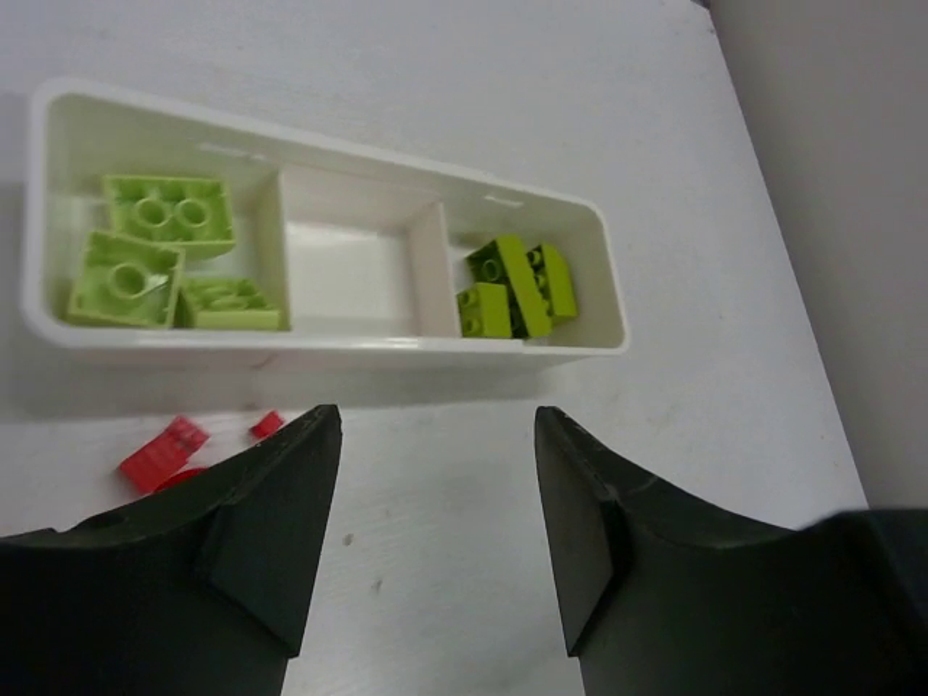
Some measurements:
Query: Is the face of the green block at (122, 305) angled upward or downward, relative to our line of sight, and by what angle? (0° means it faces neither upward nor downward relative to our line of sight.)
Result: 19° up
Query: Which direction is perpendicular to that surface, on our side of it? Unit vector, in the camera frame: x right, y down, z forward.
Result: x=0.48, y=-0.27, z=-0.83
